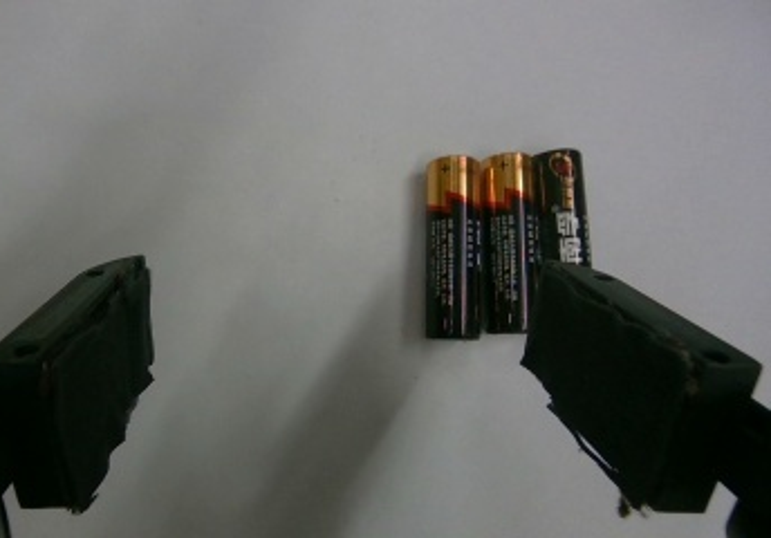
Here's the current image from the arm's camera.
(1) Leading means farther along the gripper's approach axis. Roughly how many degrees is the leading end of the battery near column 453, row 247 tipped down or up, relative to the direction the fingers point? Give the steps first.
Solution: Ends: upper column 454, row 155; lower column 453, row 338
Axis, lower to upper (right, down, forward): [0.02, -0.99, 0.12]
Fingers: [-0.17, -0.30, 0.94]
Result: up by 66 deg
